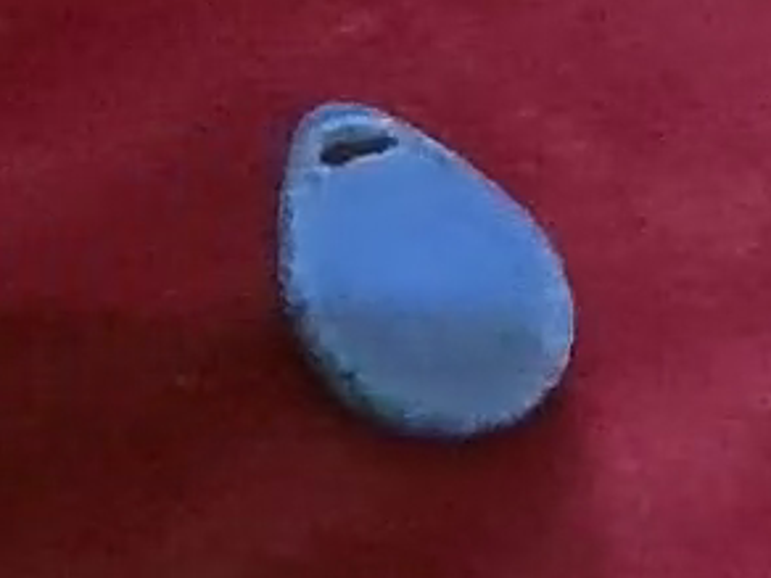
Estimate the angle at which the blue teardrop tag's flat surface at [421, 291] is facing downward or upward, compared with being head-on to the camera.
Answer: upward by 31°
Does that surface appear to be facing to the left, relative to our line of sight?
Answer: nope
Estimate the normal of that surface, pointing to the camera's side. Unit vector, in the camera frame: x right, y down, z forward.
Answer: x=0.28, y=-0.49, z=-0.83
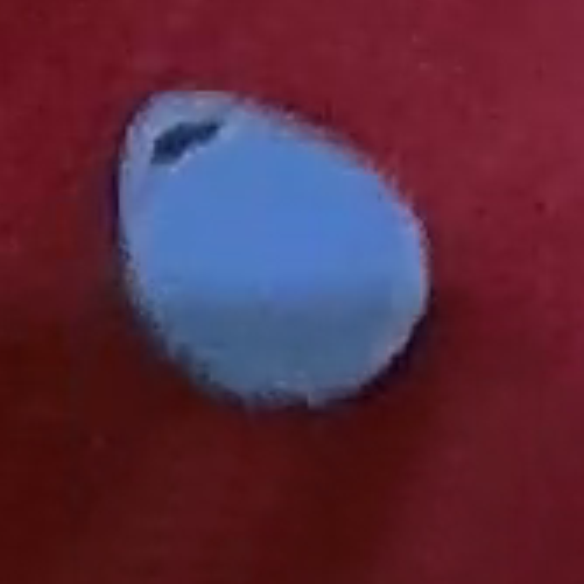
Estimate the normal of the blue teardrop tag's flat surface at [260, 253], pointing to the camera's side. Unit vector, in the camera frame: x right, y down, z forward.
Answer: x=0.09, y=-0.46, z=-0.88
